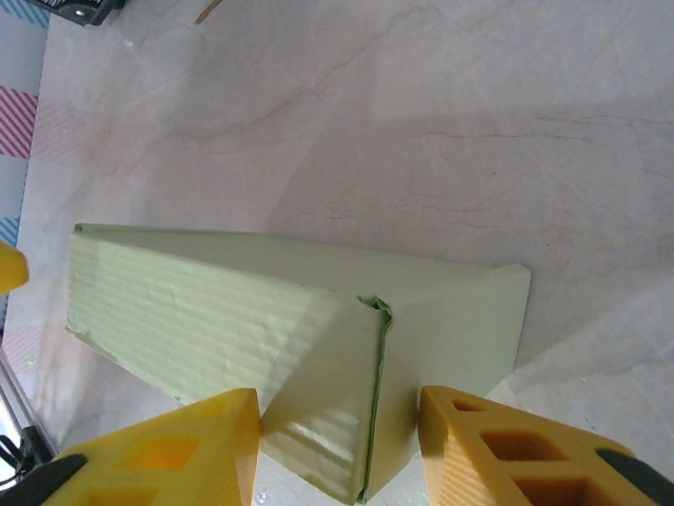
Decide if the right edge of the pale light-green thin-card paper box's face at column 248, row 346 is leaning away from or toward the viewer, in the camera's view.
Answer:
toward
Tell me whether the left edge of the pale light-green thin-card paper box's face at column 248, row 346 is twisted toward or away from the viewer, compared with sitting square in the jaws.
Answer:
away
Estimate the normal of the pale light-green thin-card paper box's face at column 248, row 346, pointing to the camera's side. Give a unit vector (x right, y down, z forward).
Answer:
(-0.60, 0.03, -0.80)
